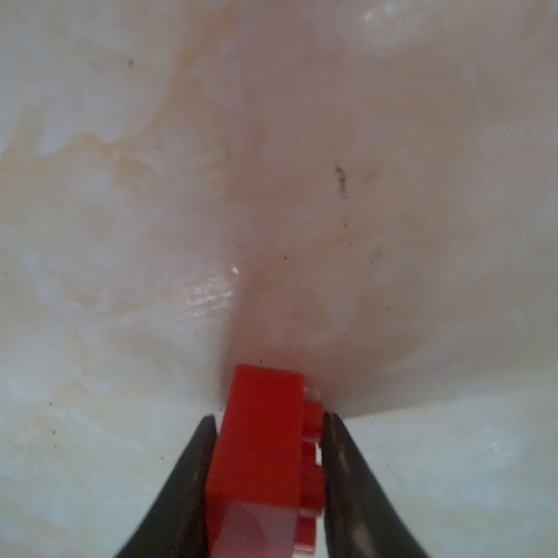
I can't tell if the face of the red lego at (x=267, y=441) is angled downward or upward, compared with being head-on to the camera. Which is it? up
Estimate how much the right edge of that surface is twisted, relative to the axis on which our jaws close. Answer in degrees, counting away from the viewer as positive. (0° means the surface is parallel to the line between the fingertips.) 4
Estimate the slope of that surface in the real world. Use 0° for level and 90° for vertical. 87 degrees
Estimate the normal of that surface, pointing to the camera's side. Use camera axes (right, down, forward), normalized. x=0.09, y=-0.80, z=-0.59
